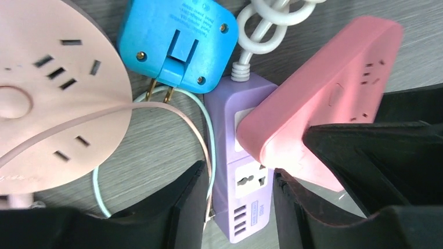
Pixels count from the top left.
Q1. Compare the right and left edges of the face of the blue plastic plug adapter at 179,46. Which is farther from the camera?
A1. the right edge

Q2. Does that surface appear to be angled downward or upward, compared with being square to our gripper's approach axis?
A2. upward

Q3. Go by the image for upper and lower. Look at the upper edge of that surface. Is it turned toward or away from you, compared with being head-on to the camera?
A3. toward me

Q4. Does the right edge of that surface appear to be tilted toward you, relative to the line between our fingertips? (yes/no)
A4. no

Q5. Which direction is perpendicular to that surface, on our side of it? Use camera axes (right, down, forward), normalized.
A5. (0.43, 0.43, -0.80)

